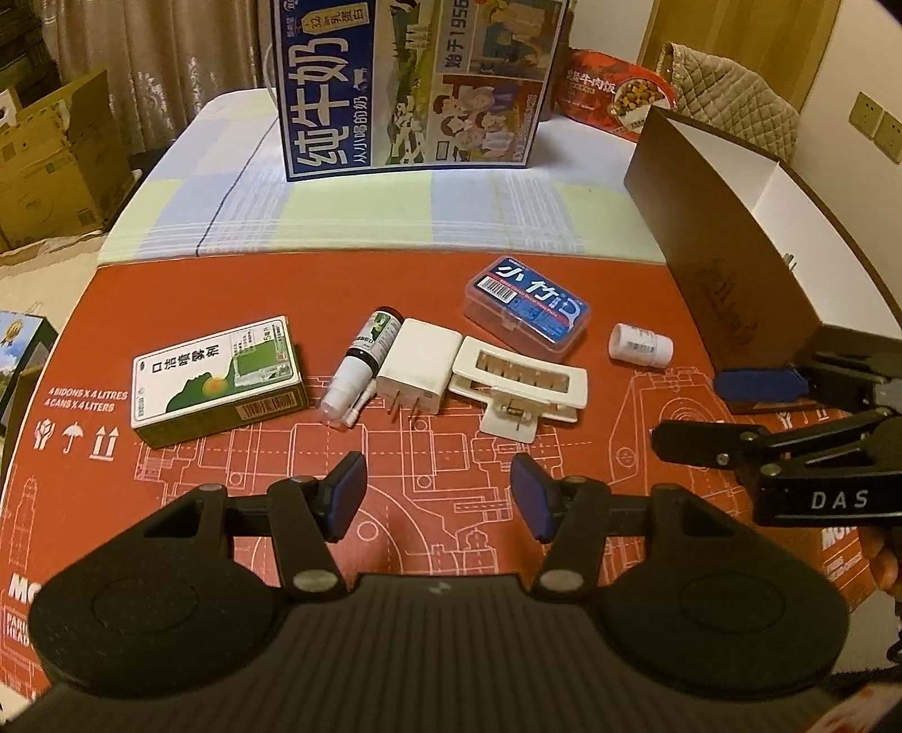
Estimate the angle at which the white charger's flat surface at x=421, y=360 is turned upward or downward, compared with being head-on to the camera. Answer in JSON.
{"direction": "up", "degrees": 36}
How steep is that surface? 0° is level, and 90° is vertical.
2 degrees.
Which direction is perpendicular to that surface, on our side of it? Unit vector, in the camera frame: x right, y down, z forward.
[0.09, -0.57, -0.81]
